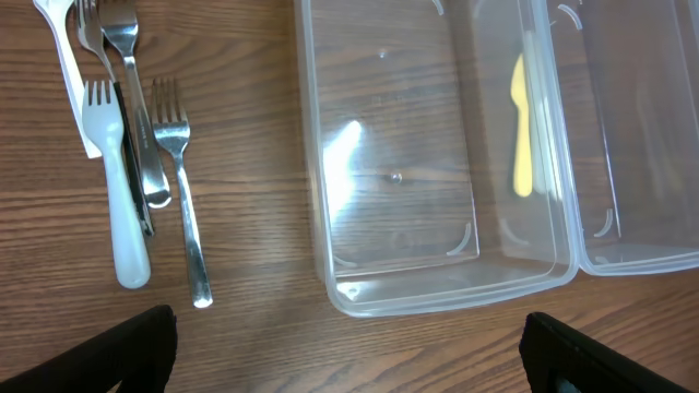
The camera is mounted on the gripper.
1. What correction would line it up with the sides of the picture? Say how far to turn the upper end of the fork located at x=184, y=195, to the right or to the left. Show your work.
Ends: upper x=162, y=79; lower x=205, y=307
Result: turn it to the right by 11°
